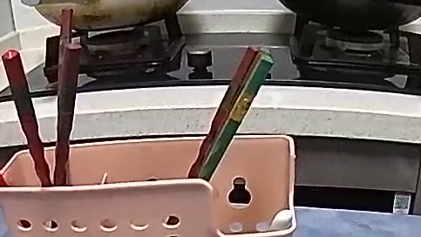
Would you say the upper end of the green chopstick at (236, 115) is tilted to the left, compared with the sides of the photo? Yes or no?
No.
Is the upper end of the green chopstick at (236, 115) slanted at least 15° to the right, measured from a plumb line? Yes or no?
Yes.
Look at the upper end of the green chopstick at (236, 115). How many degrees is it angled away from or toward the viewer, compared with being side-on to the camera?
Toward the viewer by 19°.
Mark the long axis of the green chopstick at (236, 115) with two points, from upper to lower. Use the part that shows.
(270, 52) and (203, 180)
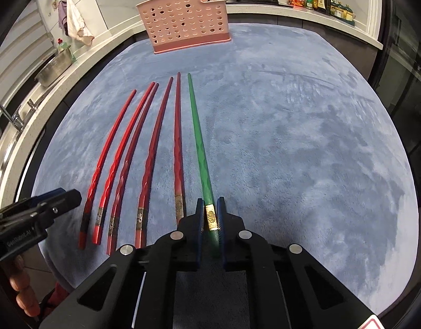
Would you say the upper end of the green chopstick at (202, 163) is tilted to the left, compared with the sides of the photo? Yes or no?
Yes.
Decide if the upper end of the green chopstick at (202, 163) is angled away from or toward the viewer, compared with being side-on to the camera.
Away from the viewer.
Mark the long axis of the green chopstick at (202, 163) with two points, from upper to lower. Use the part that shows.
(189, 73) and (218, 254)
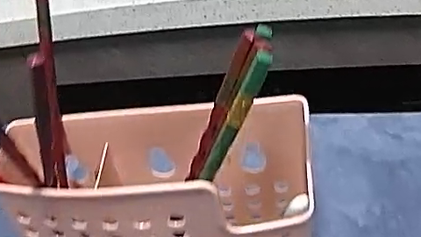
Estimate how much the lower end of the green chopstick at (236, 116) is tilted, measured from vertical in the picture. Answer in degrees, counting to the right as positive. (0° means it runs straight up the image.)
-25
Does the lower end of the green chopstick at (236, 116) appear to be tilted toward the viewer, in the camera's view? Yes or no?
No.
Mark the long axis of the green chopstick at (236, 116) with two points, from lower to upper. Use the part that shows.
(205, 181) and (267, 51)
